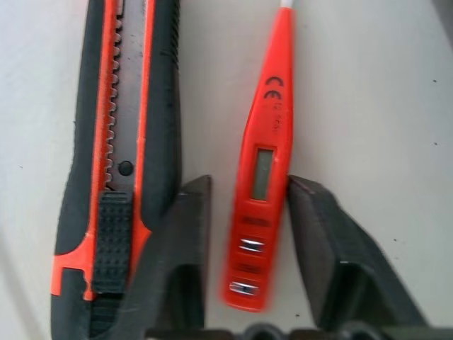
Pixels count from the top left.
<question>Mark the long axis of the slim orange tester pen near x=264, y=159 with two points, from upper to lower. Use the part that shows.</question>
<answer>x=288, y=0 and x=241, y=309</answer>
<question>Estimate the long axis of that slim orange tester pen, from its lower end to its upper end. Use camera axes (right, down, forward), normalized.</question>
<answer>x=0.15, y=-0.99, z=-0.01</answer>
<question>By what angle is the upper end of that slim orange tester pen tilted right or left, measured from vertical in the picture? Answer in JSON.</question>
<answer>{"direction": "right", "degrees": 9}</answer>
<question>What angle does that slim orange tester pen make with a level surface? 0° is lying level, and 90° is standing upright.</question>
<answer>1°</answer>
